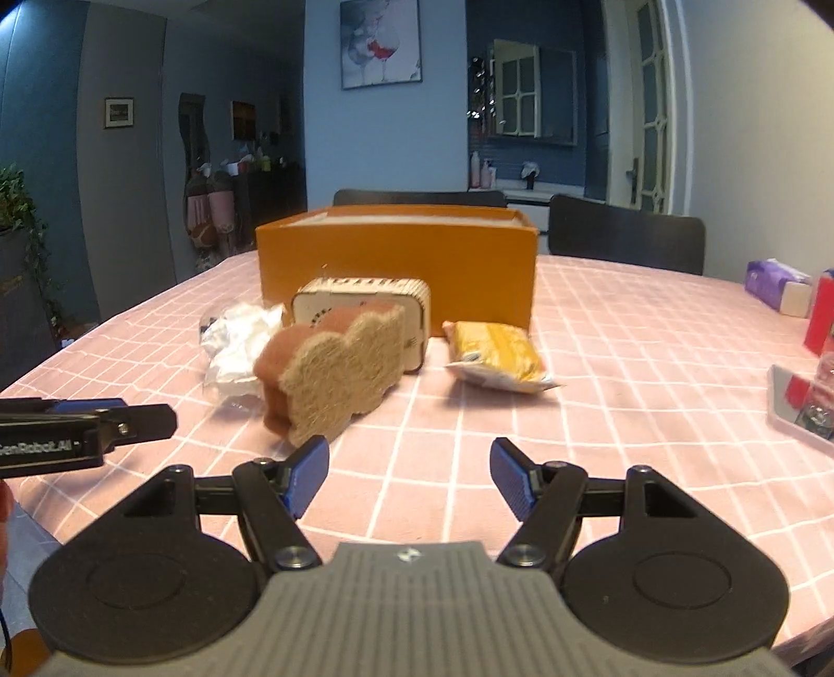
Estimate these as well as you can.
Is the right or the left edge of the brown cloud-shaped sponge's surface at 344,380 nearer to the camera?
left
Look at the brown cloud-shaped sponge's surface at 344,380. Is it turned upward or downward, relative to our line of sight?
down
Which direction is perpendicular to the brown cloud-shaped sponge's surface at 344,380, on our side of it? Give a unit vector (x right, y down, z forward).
[0.83, 0.26, -0.50]
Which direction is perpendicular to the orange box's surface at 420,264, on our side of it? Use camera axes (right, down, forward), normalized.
[-0.16, 0.43, -0.89]
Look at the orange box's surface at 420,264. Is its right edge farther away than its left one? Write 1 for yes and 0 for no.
0
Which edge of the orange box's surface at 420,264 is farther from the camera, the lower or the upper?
lower
